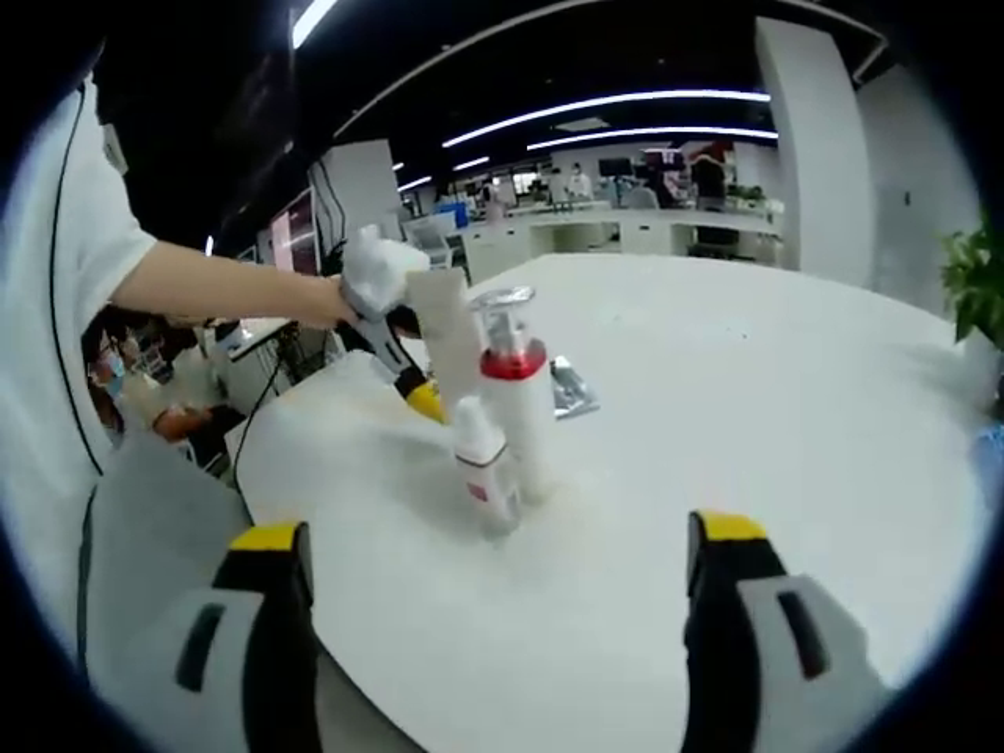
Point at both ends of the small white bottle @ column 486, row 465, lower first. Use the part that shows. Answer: column 509, row 532 and column 464, row 396
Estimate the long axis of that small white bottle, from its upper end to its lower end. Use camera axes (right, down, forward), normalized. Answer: [0.23, 0.89, 0.39]
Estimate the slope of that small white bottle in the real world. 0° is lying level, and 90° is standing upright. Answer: 83°
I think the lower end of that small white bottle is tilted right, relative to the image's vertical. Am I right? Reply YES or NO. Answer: YES
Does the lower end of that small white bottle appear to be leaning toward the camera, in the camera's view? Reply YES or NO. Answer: NO
